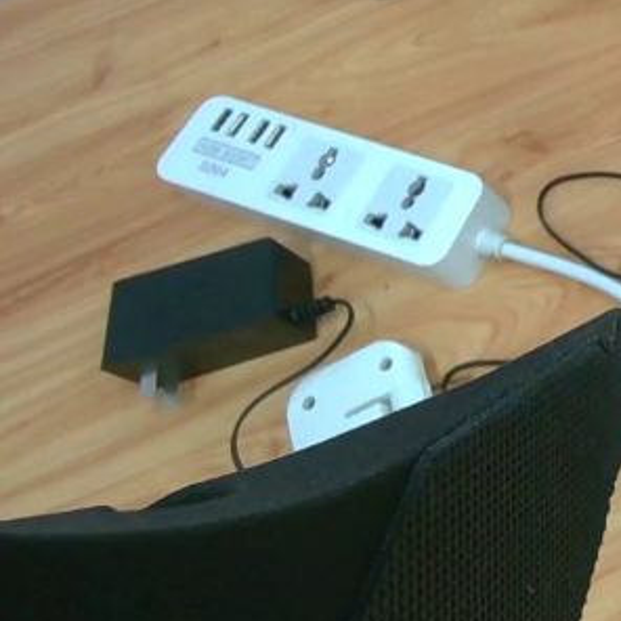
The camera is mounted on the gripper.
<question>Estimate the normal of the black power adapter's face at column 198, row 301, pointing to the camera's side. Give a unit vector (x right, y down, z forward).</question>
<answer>x=-0.54, y=-0.36, z=-0.77</answer>
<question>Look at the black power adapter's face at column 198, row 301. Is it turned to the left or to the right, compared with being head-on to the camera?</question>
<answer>to the left</answer>
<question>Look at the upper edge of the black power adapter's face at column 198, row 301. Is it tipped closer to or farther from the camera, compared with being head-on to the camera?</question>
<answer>farther from the camera</answer>
